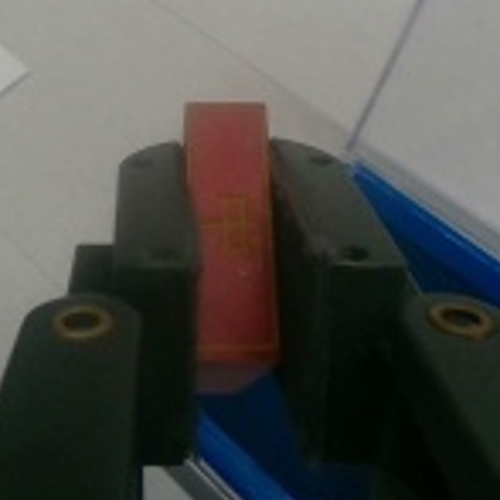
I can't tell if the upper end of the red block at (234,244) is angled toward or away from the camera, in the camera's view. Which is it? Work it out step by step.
Ends: upper (222,101); lower (246,392)
Axis, lower to upper (right, down, forward): x=-0.08, y=-0.94, z=0.33
Result: Away from the camera.
